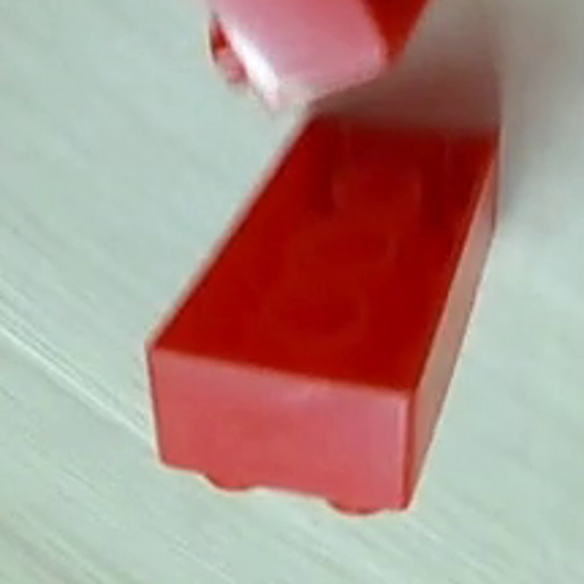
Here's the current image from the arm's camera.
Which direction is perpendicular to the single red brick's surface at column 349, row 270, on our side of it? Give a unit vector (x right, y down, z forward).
(0.00, -0.82, -0.57)
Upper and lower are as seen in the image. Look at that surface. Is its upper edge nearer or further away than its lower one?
Further away
